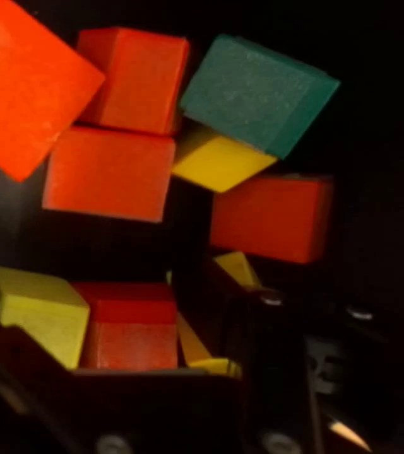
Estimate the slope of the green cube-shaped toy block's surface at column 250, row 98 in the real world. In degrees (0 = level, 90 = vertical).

15°.

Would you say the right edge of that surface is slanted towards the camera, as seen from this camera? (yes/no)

No.

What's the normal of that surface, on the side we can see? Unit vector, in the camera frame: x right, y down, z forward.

[0.07, 0.18, -0.98]

